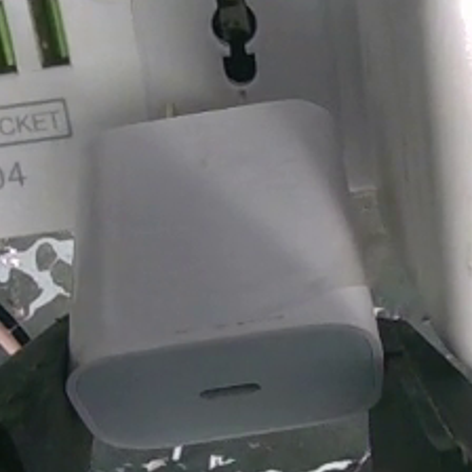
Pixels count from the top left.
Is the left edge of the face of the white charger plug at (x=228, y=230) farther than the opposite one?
yes
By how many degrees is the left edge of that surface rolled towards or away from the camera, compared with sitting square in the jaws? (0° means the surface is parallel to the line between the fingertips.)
away by 5 degrees
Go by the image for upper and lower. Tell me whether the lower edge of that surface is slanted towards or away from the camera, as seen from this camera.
towards
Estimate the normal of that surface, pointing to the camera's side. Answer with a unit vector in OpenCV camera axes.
[-0.12, -0.66, -0.74]
